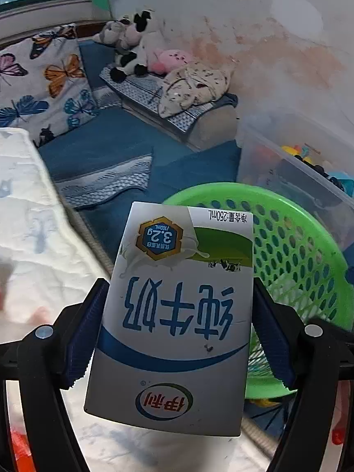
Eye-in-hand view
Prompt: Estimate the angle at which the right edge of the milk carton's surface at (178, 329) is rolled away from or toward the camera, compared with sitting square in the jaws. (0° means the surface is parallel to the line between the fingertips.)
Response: 3° toward the camera.

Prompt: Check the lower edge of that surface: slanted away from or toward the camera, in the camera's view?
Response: Toward the camera.

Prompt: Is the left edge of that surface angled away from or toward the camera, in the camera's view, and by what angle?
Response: 2° away from the camera.

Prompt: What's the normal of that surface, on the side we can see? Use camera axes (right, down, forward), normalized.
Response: [-0.04, -0.51, -0.86]

